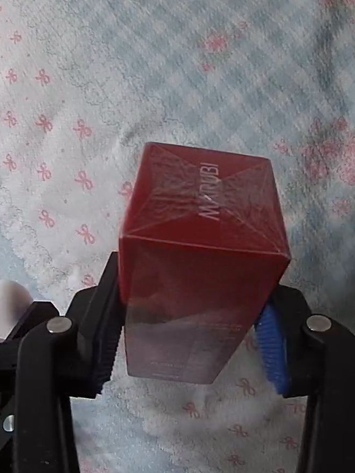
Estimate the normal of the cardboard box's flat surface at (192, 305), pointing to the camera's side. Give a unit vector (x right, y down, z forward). x=-0.09, y=0.72, z=-0.69
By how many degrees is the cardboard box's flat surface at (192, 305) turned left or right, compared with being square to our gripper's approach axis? 5 degrees left
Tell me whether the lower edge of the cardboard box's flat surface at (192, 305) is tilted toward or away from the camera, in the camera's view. away
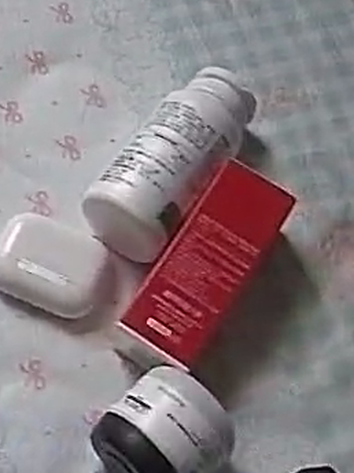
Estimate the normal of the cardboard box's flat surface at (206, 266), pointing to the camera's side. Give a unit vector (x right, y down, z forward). x=0.11, y=-0.38, z=-0.92
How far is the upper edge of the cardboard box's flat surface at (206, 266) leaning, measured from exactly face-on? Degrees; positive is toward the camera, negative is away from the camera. -21
